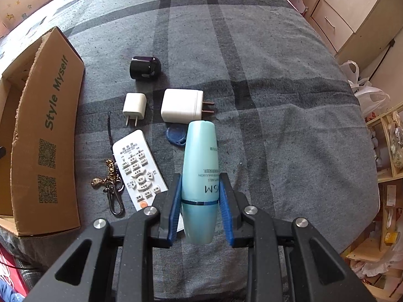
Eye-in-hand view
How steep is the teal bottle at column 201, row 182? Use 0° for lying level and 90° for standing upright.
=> 6 deg
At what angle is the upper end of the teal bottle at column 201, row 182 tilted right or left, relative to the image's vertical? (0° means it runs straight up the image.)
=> right by 1 deg
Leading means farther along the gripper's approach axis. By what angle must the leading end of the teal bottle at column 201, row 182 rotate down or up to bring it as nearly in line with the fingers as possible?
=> turn it down by 63 deg
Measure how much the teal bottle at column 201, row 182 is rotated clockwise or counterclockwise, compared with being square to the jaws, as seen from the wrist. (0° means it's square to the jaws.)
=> 0 deg
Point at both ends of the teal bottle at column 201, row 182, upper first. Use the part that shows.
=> column 201, row 120 and column 200, row 245
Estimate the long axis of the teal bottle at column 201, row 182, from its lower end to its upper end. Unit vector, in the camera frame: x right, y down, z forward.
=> x=0.01, y=-0.99, z=0.12
